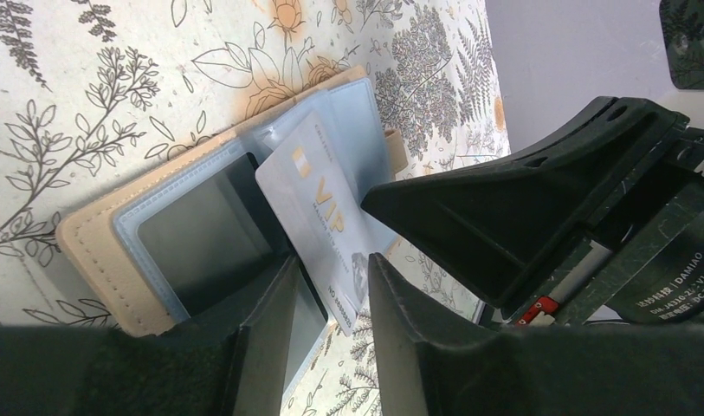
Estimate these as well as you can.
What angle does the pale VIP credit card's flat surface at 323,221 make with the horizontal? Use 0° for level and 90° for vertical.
8°
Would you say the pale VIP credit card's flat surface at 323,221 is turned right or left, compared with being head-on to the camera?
Right
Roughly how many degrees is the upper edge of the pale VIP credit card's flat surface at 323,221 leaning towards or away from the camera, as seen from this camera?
Away by 4°
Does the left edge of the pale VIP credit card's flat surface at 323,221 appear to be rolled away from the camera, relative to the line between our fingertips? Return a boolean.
False
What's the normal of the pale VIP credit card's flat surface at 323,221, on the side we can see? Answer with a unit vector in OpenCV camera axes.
x=0.88, y=-0.06, z=-0.47
